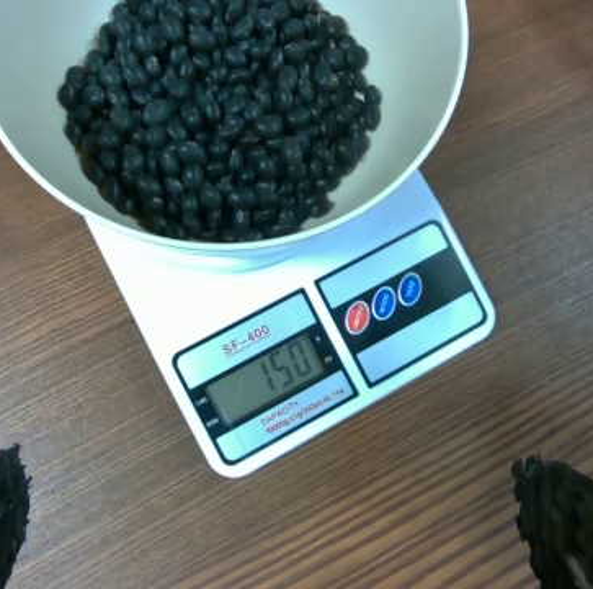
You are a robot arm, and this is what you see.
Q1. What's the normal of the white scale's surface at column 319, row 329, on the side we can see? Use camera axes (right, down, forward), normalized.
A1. x=0.13, y=-0.09, z=-0.99

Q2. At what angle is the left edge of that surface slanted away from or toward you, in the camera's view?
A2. 10 deg toward

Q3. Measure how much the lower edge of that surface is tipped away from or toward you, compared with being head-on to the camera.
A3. 1 deg toward

